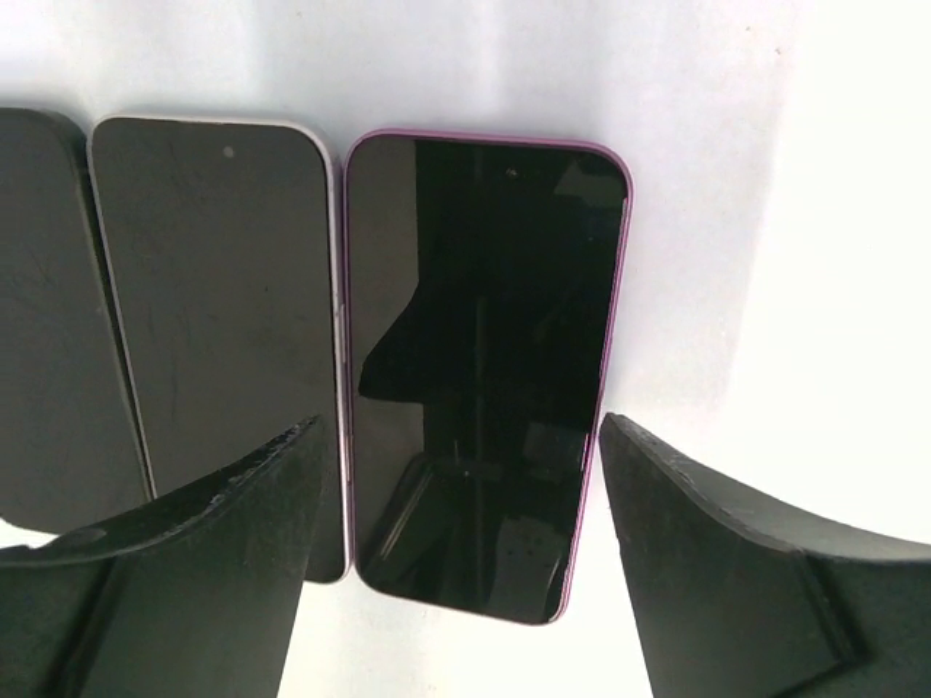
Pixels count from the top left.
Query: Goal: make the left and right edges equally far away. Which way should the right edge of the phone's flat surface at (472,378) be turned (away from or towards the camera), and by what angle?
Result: turn it away from the camera by 10°
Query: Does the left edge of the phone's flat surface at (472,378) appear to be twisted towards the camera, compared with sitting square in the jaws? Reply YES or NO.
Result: NO
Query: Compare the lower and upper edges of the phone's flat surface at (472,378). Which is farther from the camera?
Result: lower
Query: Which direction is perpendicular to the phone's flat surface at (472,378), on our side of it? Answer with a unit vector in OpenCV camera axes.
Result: x=-0.17, y=0.36, z=-0.92
